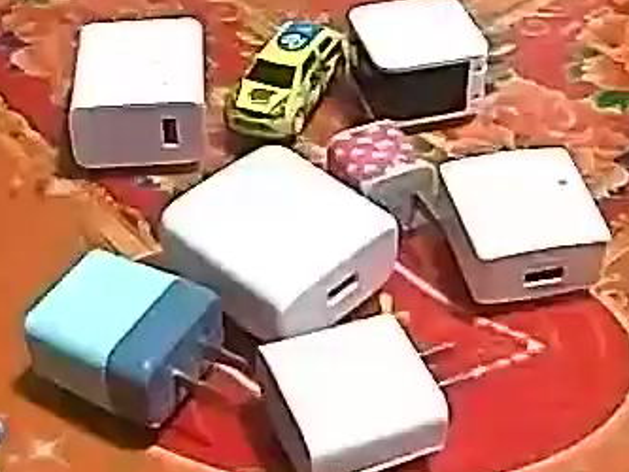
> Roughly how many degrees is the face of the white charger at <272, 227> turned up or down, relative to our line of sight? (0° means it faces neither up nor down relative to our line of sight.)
up by 45 degrees
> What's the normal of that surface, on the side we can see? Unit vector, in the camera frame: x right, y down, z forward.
[0.00, -0.70, -0.71]
